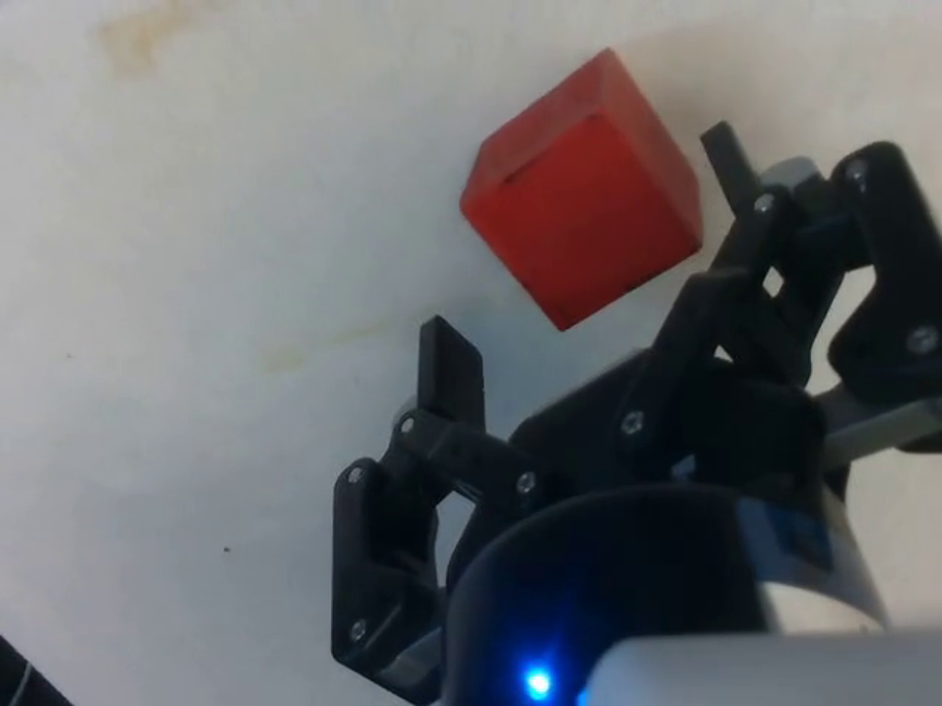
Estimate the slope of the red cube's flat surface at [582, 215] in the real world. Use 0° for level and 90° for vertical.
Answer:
1 degree
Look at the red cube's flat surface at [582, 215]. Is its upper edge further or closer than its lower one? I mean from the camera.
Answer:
Closer
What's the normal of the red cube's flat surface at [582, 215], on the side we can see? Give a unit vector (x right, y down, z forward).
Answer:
[-0.18, 0.55, -0.82]
